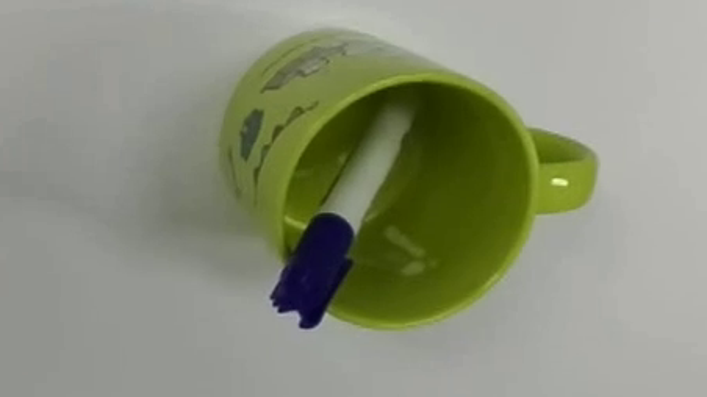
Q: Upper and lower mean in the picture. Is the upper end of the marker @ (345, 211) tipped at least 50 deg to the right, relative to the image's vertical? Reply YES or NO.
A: NO
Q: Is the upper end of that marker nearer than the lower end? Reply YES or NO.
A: NO
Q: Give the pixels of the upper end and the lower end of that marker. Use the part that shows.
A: (405, 98) and (287, 320)
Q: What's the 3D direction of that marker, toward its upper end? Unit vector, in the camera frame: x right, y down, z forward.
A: [0.30, -0.60, 0.74]
